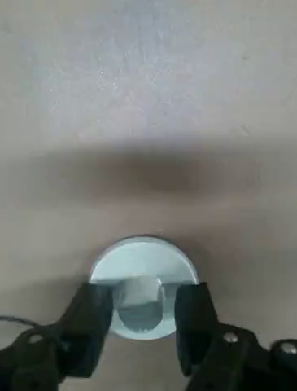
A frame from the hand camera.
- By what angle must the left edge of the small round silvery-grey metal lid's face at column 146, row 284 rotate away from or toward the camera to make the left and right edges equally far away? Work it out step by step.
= Normal (right, down, forward): (-0.04, 0.09, -1.00)
Result: Turn it 3° toward the camera
